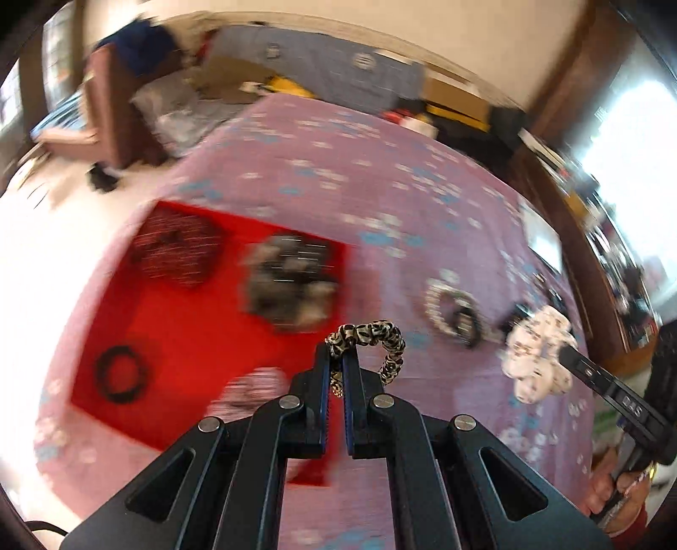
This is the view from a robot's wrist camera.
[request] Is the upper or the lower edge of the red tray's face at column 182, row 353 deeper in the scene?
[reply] The upper edge.
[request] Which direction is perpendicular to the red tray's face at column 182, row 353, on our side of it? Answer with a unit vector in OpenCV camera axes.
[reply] (0.31, -0.51, -0.80)
